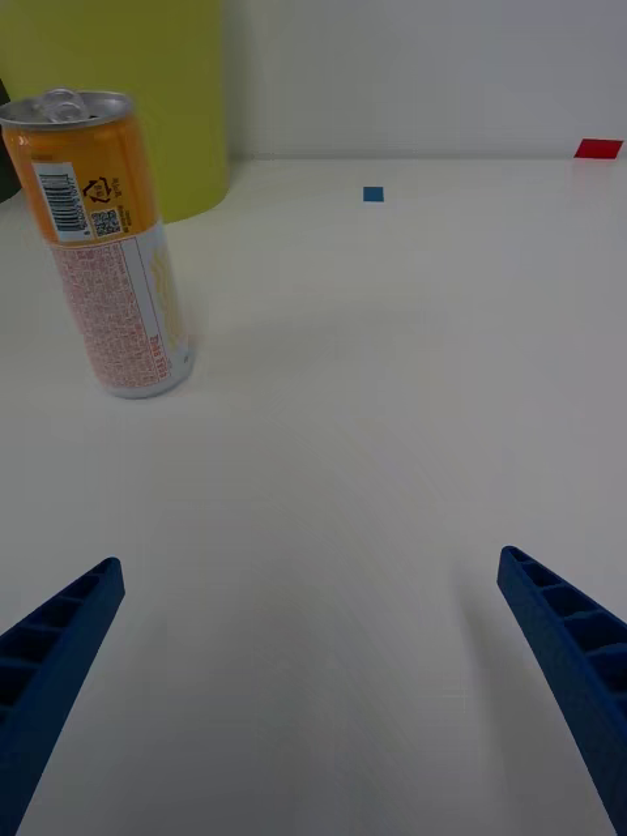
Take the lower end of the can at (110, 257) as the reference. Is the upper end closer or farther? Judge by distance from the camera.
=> Closer
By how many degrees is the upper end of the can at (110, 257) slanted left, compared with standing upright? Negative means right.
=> 2
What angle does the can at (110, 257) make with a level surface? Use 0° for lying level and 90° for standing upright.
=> 87°
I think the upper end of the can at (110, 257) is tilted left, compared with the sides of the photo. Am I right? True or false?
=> True
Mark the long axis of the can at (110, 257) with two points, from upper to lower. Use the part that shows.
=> (55, 89) and (155, 394)
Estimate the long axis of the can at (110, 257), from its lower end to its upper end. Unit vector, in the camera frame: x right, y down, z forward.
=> x=-0.02, y=-0.69, z=-0.72
